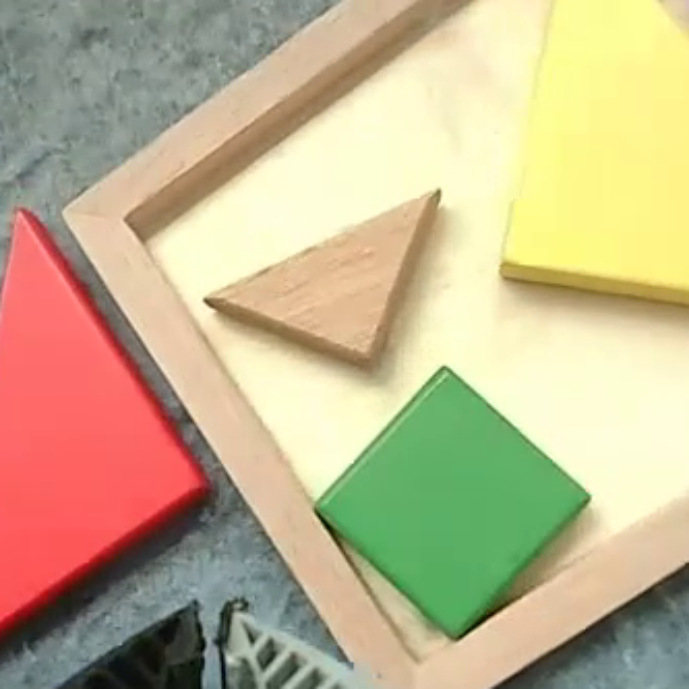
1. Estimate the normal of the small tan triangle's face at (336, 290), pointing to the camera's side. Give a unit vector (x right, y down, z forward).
(-0.14, -0.32, -0.94)
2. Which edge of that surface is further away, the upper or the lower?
upper
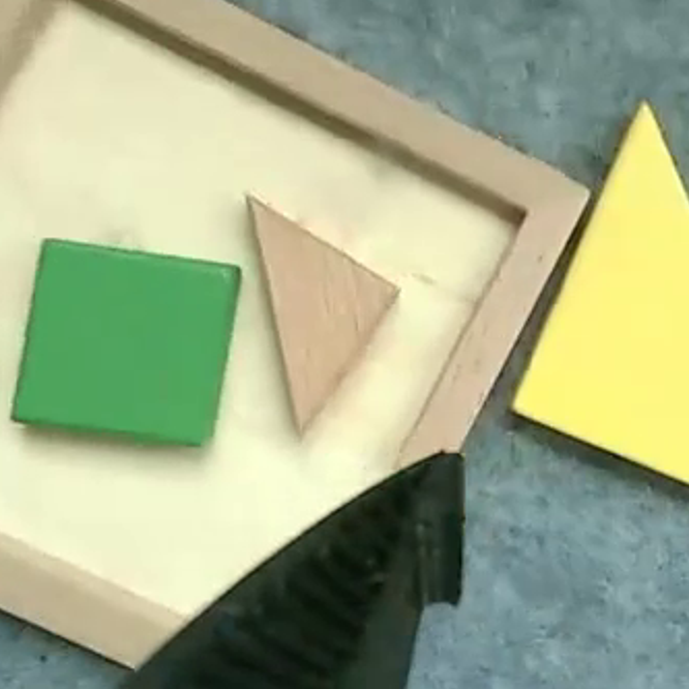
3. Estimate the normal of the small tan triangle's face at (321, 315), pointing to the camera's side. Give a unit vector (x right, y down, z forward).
(-0.06, 0.02, -1.00)
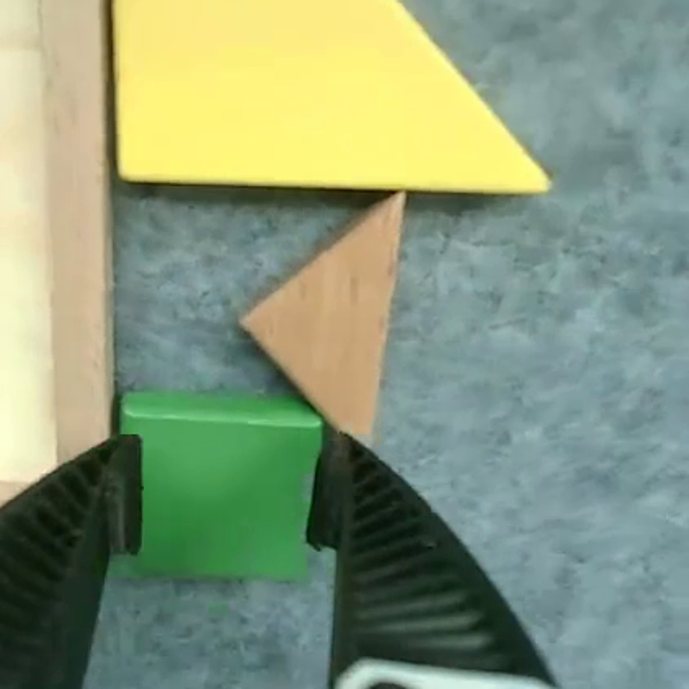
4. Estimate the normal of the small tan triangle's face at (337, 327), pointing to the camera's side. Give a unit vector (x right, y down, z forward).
(0.18, 0.28, -0.94)
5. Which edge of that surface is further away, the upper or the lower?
lower
